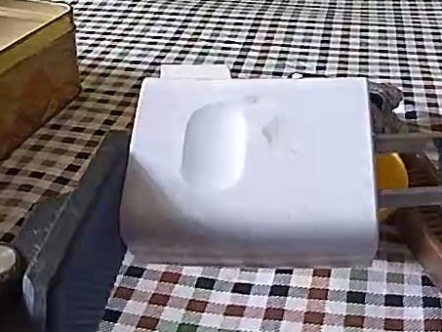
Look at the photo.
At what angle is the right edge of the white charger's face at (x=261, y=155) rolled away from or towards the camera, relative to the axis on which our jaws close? 2 deg towards the camera
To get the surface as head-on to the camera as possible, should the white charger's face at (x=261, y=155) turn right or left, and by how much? turn it 4 deg right
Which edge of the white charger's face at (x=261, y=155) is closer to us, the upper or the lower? the lower edge
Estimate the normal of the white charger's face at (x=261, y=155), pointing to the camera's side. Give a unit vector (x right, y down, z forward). x=-0.12, y=-0.42, z=-0.90
